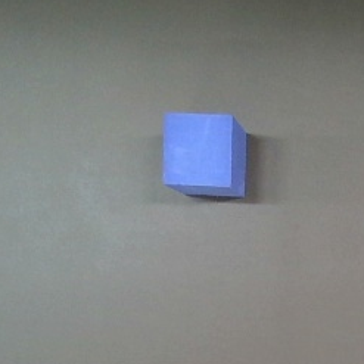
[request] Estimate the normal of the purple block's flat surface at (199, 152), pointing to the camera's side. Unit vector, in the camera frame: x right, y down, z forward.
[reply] (-0.33, -0.04, -0.94)
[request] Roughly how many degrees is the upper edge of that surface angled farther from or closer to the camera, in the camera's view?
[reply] Farther by 5 degrees.
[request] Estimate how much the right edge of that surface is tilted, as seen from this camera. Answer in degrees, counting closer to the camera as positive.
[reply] 18
